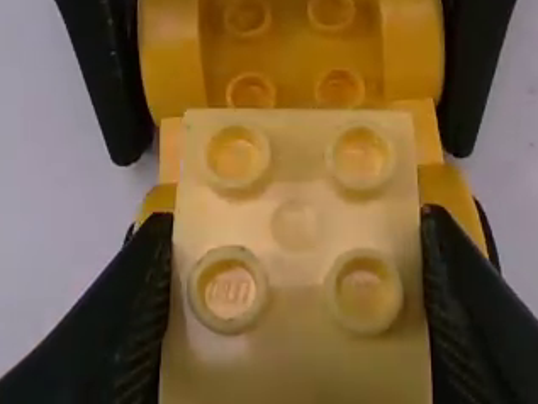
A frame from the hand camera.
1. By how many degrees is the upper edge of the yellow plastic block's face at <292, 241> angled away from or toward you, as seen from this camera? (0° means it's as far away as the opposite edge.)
away from me by 6 deg
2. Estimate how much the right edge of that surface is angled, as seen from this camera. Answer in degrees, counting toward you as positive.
1
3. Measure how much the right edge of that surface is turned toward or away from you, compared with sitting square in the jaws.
toward me by 1 deg
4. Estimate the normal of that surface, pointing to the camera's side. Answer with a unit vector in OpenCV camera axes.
x=-0.06, y=-0.16, z=-0.99
